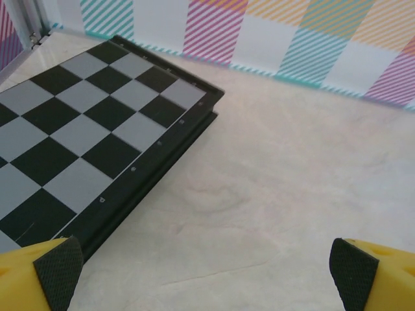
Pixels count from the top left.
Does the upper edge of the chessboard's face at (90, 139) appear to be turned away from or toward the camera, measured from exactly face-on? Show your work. Normal (right, down, forward): x=0.19, y=-0.59, z=-0.78
Result: Away
